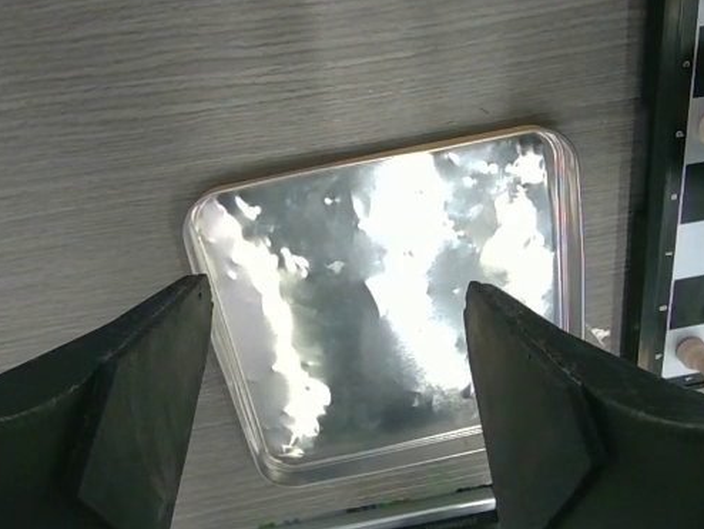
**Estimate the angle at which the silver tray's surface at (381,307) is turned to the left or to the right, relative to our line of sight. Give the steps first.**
Normal (right, down, forward): [0.11, 0.48, -0.87]
Result: right by 10°

